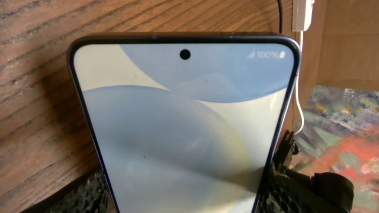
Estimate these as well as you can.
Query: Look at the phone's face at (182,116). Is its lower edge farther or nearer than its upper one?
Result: farther
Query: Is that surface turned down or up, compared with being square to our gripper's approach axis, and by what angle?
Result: 2° down
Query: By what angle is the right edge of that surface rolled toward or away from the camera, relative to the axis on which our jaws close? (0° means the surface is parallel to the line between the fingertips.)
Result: 1° away from the camera
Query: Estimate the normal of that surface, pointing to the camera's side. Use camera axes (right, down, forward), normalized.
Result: x=0.01, y=0.48, z=-0.88
